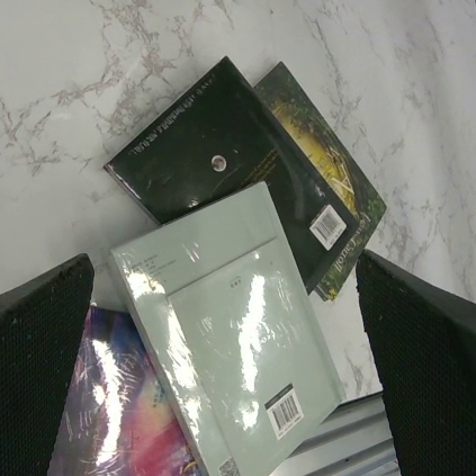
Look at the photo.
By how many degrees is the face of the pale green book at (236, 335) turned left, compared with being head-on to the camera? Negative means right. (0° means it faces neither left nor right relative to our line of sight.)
-34
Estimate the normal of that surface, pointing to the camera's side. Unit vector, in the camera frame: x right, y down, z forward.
x=0.56, y=-0.09, z=-0.82
